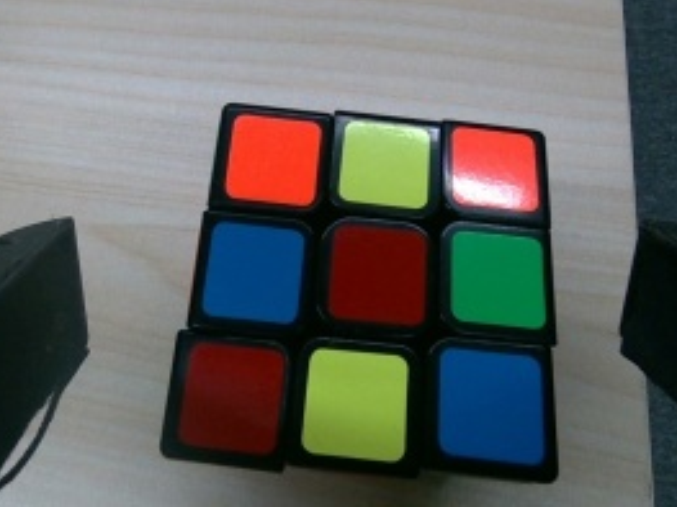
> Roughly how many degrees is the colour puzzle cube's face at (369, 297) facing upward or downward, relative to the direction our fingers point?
36° up
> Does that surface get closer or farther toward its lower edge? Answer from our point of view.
closer
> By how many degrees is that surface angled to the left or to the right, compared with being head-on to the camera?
10° right
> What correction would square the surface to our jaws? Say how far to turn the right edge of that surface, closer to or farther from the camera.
turn it 3° closer to the camera
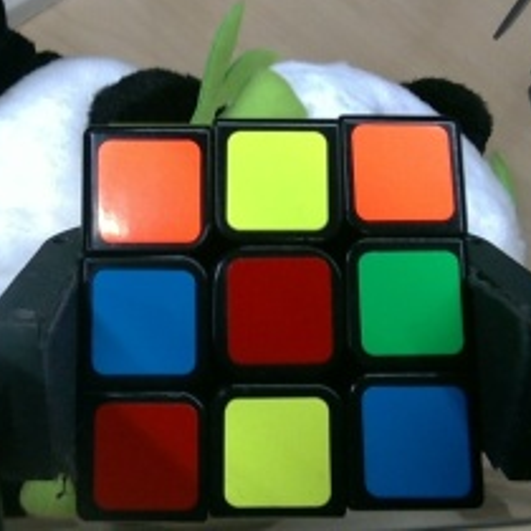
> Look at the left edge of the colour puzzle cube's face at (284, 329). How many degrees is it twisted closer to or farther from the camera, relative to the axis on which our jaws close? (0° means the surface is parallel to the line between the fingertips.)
1° farther
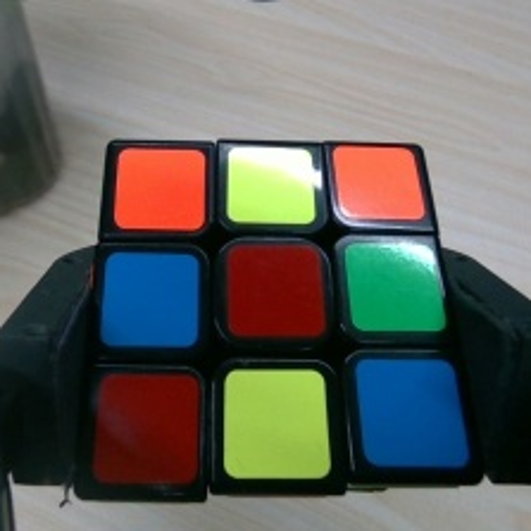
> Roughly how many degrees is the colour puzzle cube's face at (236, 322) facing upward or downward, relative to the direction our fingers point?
41° up
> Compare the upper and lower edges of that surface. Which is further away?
upper
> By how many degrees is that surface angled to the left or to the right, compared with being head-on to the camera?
3° right
